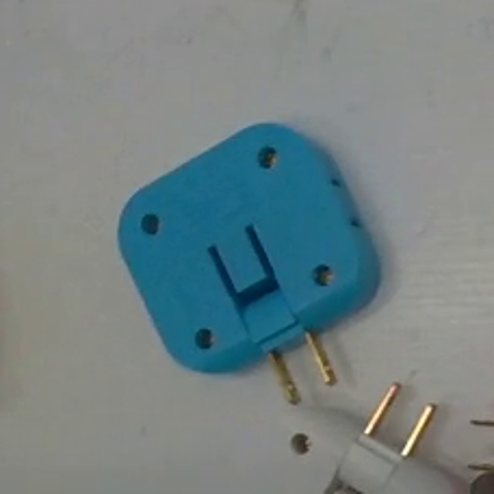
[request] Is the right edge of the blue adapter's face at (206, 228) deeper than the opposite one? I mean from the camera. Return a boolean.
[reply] False
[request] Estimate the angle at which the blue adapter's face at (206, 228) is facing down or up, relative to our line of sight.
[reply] Up by 8°
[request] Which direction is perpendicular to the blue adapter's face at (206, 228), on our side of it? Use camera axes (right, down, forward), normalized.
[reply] (-0.49, -0.10, -0.87)
